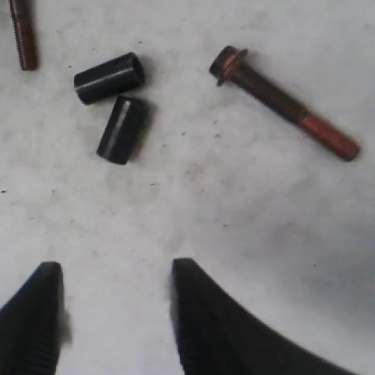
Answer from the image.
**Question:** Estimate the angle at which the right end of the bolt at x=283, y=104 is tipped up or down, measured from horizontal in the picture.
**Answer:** Down by 35°

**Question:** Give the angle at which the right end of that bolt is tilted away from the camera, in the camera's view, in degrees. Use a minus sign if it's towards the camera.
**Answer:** 7

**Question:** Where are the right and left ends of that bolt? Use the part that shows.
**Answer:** x=356, y=155 and x=217, y=57

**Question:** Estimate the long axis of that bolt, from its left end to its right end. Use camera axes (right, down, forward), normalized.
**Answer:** [0.79, 0.61, 0.06]

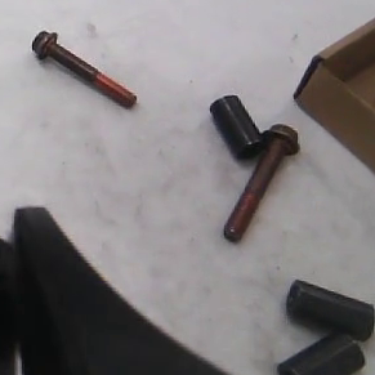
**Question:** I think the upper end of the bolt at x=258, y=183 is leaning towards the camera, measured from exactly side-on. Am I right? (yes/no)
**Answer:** No

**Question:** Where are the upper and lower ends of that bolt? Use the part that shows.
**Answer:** x=288, y=126 and x=229, y=240

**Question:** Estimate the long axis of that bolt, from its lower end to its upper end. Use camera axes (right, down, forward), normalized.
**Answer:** [0.44, -0.78, 0.44]

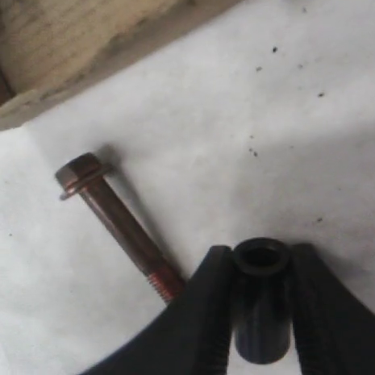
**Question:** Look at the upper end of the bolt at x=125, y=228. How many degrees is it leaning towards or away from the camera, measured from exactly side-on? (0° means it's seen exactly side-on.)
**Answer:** Towards the camera by 7°

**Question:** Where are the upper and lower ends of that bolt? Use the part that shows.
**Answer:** x=70, y=160 and x=177, y=294

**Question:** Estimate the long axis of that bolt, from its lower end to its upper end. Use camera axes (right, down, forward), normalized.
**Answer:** [-0.58, -0.80, -0.13]

